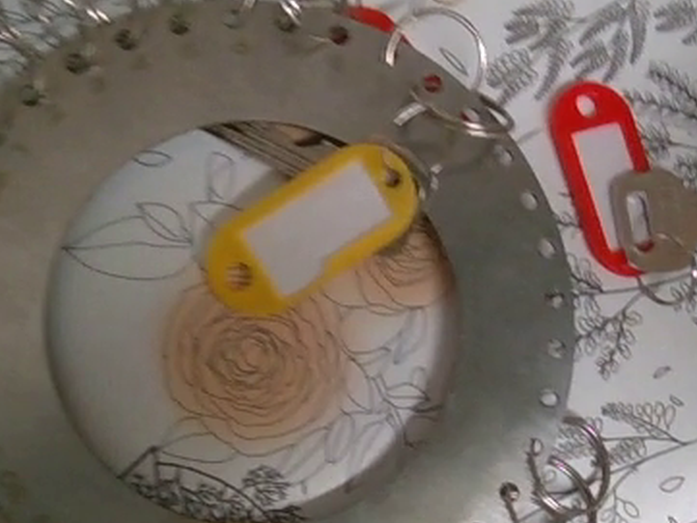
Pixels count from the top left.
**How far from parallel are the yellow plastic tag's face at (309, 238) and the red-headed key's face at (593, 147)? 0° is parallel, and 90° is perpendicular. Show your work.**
Normal (right, down, forward): x=-0.02, y=-0.01, z=-1.00
Other normal: x=0.14, y=-0.22, z=-0.97
Result: 15 degrees

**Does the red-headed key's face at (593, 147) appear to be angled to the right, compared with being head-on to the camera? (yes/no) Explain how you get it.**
Normal (right, down, forward): x=0.14, y=-0.22, z=-0.97
Result: yes

